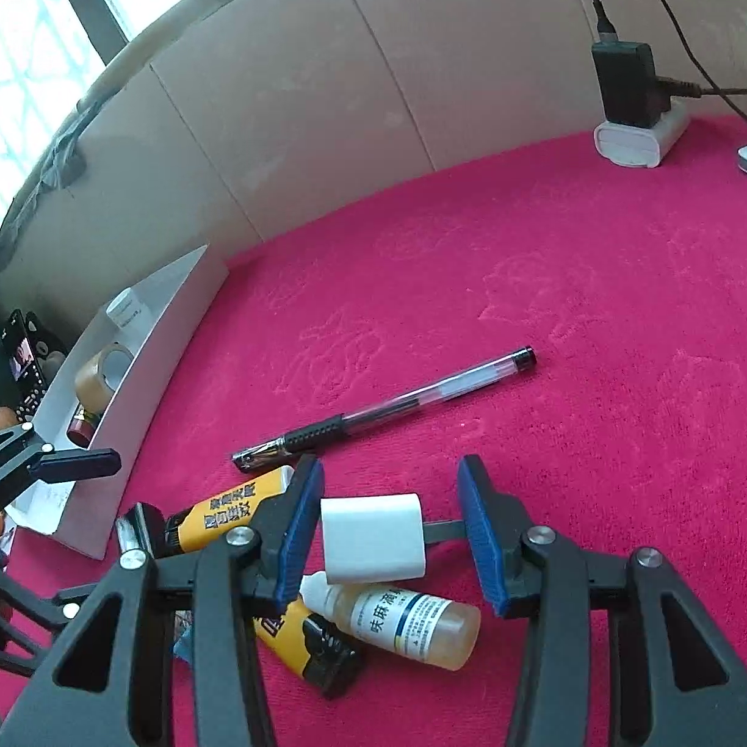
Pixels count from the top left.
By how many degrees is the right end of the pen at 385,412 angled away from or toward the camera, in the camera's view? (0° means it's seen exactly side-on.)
16 degrees toward the camera
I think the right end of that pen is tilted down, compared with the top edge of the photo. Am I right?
Nope
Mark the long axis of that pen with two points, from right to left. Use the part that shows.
534,354 and 234,464
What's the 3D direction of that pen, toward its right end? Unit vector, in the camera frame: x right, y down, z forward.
[0.91, -0.36, -0.22]
